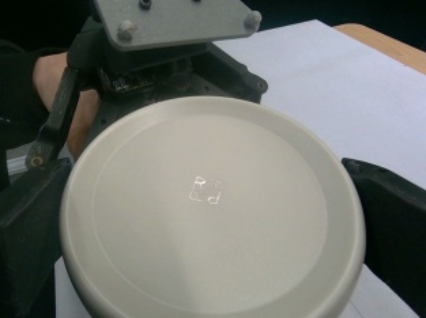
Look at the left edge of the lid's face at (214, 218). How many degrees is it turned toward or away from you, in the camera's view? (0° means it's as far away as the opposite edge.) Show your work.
Normal (right, down, forward): [0.10, -0.58, -0.81]
Result: 7° toward me
